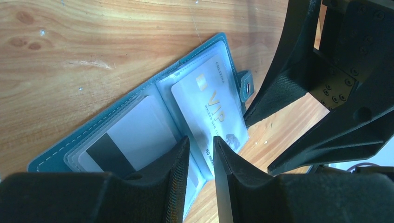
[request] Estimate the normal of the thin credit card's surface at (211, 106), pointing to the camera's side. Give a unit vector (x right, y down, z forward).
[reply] [0.68, 0.08, -0.73]
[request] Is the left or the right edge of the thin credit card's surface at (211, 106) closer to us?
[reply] The left edge.
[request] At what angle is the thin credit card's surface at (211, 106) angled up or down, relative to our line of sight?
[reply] 5° down.
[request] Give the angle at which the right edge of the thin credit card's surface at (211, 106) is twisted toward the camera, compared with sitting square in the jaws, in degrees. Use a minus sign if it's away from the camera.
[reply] -45
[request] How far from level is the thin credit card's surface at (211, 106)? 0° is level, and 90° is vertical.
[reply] 2°.
